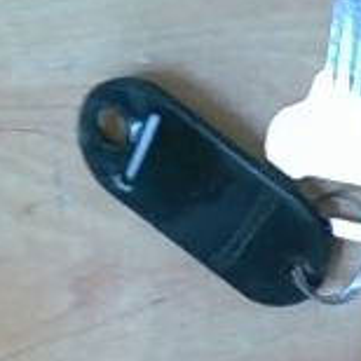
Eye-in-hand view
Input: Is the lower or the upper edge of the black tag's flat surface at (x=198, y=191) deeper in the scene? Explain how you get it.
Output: Normal (right, down, forward): (-0.50, 0.23, -0.84)
Result: the lower edge
